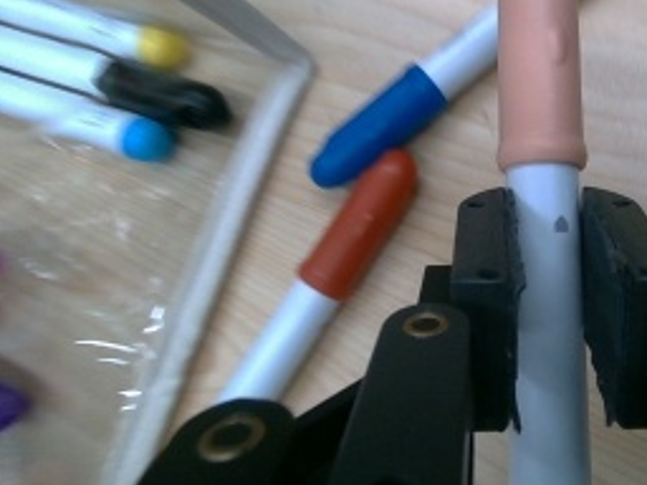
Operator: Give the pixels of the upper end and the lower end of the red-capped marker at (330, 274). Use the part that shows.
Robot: (409, 155) and (239, 410)
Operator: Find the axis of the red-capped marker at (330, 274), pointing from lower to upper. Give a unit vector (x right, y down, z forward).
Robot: (0.54, -0.84, -0.12)
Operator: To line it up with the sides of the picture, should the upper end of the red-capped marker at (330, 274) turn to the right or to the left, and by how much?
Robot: Turn it left by 34°.
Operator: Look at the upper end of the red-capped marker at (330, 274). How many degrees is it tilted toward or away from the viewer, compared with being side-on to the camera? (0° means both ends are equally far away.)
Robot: Toward by 10°.
